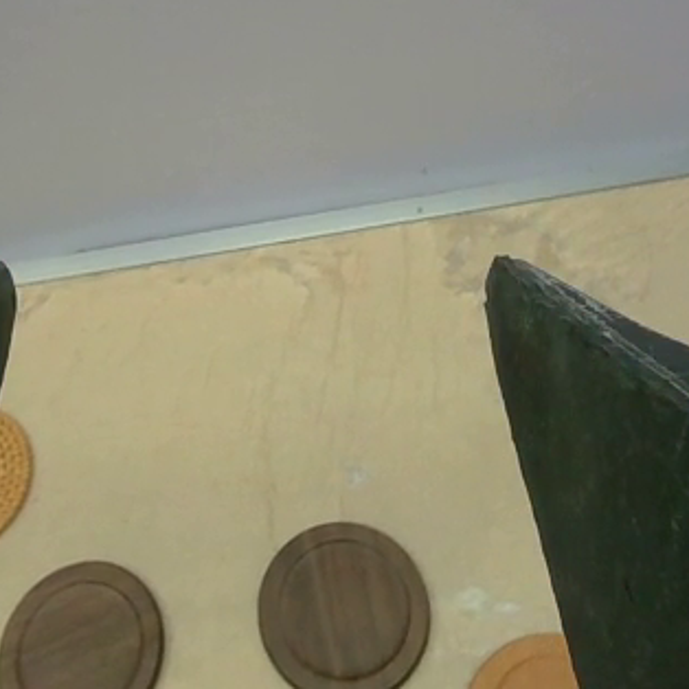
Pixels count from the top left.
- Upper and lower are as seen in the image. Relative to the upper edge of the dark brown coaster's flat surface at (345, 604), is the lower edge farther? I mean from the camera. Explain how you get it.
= Normal (right, down, forward): [-0.07, -0.53, -0.84]
Result: no
